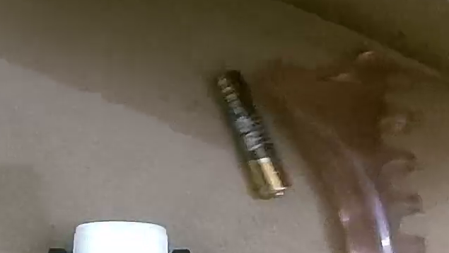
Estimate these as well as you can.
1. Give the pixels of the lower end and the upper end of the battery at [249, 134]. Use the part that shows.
[274, 199] and [222, 70]
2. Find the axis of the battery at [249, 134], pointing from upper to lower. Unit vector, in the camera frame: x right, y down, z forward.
(0.37, 0.91, -0.17)
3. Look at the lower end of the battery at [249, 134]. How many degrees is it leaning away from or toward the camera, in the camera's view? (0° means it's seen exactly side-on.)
toward by 8°
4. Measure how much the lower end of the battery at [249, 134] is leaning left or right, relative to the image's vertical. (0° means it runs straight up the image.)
right by 22°
